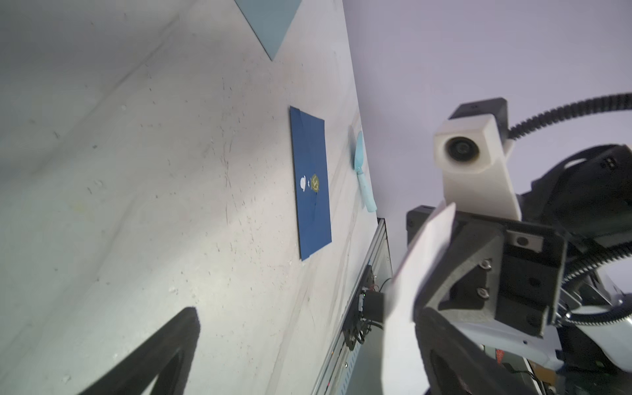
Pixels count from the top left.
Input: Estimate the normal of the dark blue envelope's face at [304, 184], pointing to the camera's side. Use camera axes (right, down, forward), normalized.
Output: (0.87, -0.03, -0.50)
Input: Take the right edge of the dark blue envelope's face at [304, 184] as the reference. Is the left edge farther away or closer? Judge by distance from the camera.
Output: closer
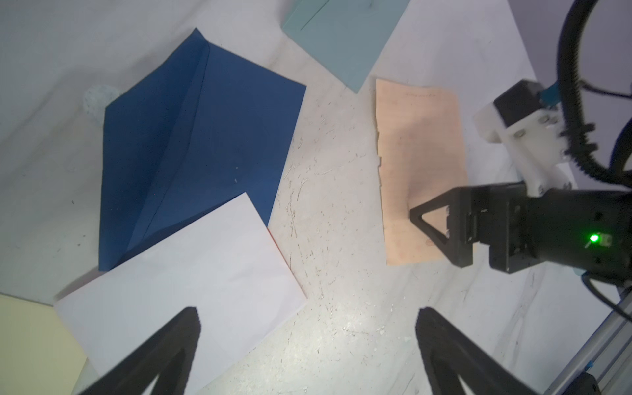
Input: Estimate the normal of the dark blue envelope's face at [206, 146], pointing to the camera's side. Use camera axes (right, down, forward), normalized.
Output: (0.32, -0.09, -0.94)
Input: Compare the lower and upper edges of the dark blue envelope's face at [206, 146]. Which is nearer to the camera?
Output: lower
